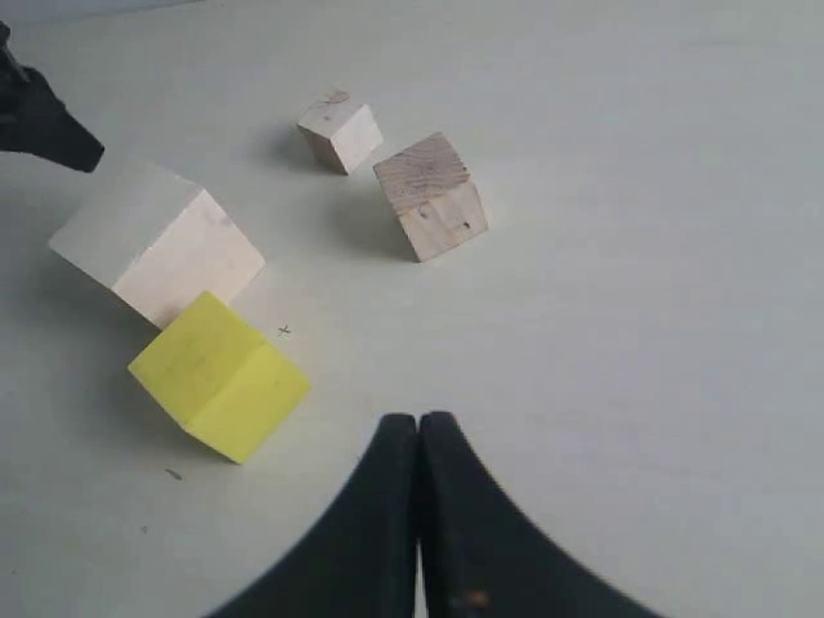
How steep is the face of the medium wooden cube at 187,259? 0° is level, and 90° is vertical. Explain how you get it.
Normal (right, down, forward): (0.78, 0.45, -0.43)
Up: (-0.29, -0.50, -0.82)
Result: 84°
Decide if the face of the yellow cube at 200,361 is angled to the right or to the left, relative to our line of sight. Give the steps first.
Normal (right, down, forward): (-0.28, -0.50, -0.82)
Result: left
